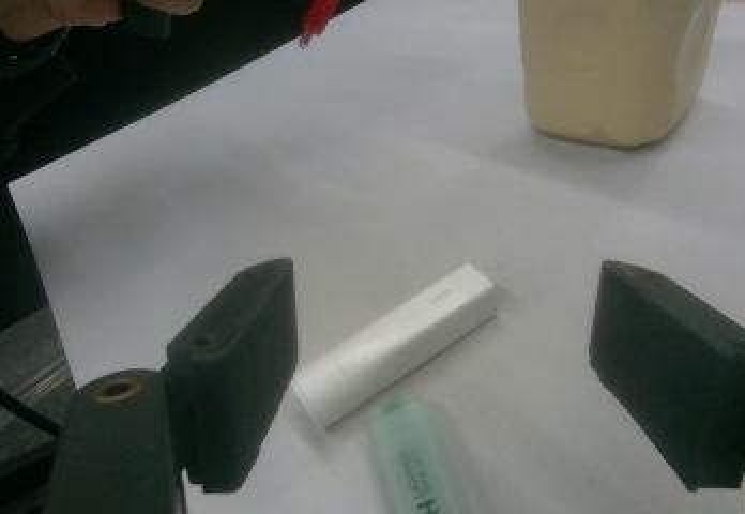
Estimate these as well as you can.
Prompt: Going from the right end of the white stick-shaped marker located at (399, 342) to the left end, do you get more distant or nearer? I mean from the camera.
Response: Nearer.

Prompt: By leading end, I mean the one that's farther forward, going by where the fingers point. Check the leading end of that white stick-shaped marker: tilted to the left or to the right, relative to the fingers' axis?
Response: Right.

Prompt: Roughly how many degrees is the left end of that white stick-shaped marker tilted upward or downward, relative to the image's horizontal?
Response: 33 degrees down.

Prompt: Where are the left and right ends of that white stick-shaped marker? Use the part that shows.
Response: (302, 406) and (493, 282)

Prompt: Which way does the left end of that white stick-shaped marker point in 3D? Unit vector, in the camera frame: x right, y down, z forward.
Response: [-0.84, 0.49, -0.22]

